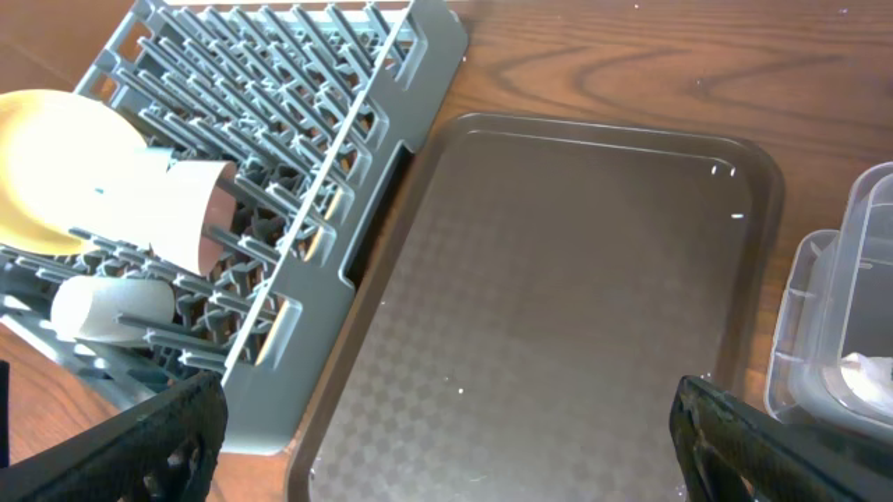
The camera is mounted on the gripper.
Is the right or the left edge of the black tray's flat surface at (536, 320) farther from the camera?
The left edge.
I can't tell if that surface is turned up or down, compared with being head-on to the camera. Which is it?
Up.
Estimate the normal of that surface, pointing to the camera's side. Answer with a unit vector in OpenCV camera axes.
[-0.35, -0.36, -0.86]
